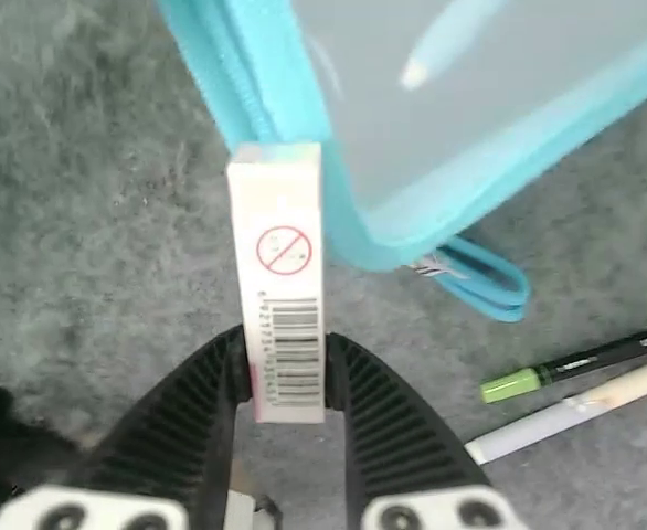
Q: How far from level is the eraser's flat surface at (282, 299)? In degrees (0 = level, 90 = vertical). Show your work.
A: Normal (right, down, forward): [-0.03, 0.52, -0.85]
Up: [0.03, 0.35, -0.94]
Result: 11°
